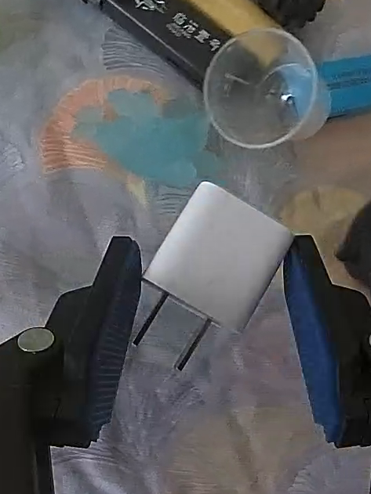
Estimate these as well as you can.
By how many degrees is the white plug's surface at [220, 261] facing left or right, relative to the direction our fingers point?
7° right
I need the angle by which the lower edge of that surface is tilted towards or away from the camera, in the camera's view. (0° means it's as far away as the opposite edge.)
4° towards
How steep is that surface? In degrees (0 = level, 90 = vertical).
9°
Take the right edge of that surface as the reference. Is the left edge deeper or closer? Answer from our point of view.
closer
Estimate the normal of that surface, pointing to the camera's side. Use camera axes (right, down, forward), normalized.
[0.08, -0.10, -0.99]
